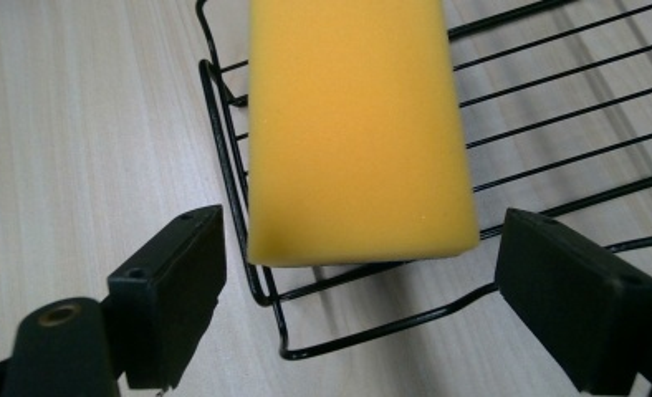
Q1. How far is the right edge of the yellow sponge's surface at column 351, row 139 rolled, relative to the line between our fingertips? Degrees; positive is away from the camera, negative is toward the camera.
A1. -4

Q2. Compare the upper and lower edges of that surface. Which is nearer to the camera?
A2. Lower

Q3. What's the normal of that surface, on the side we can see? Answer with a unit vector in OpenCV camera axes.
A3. x=-0.06, y=-0.20, z=-0.98

